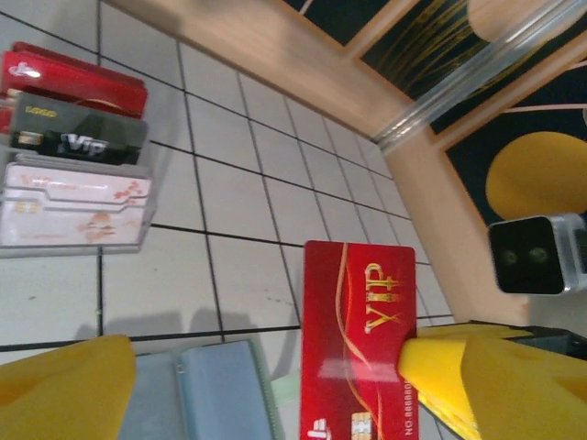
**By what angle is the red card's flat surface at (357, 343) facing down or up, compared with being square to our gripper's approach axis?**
35 degrees up.

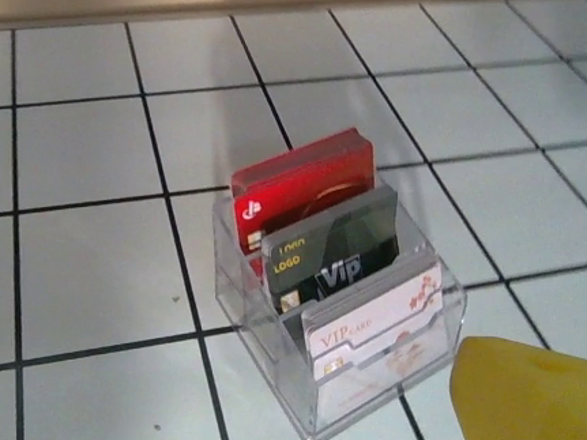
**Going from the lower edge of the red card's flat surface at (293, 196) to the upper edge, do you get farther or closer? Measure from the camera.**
Closer.

